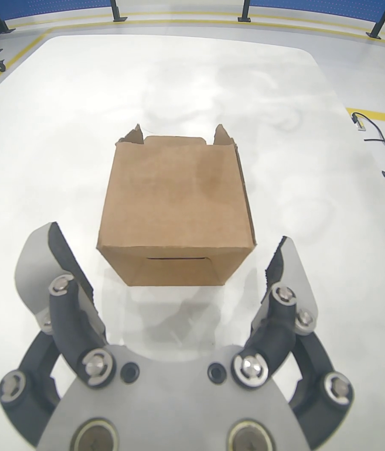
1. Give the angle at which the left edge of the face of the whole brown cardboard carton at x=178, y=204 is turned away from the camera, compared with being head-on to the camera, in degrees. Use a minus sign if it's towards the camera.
-1
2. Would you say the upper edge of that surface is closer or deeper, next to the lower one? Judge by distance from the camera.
Deeper
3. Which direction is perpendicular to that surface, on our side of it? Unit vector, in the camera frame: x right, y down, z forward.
[0.07, -0.51, -0.86]
